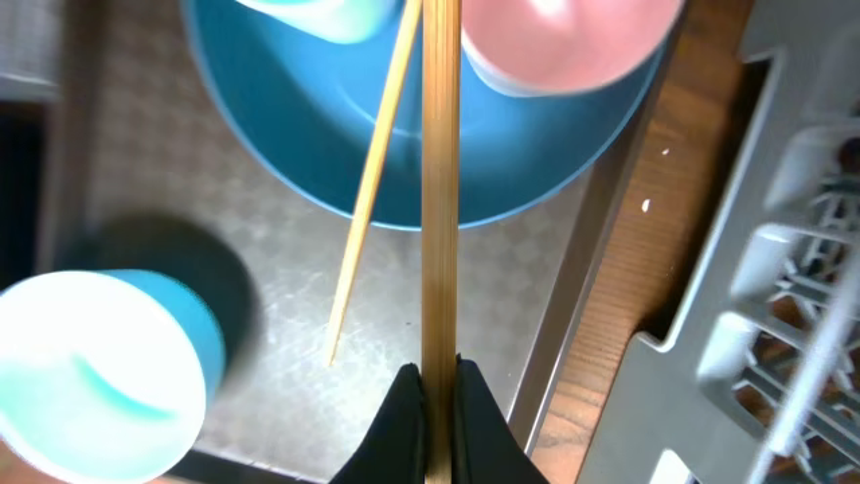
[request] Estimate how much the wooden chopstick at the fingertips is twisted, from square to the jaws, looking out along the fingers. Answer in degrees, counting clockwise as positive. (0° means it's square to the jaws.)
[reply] 0
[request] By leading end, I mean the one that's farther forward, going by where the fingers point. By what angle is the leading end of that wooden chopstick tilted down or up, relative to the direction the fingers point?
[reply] 71 degrees up
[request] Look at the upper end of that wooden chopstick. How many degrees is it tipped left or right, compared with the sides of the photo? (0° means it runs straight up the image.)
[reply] 0 degrees
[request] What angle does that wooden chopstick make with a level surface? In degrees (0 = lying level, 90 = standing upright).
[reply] 5 degrees
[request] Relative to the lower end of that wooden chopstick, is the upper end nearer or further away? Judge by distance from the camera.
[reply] Nearer
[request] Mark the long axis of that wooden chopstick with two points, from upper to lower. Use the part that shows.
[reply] <441, 0> and <438, 483>
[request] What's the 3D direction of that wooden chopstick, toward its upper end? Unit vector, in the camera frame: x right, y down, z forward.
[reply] [0.00, -0.99, -0.11]
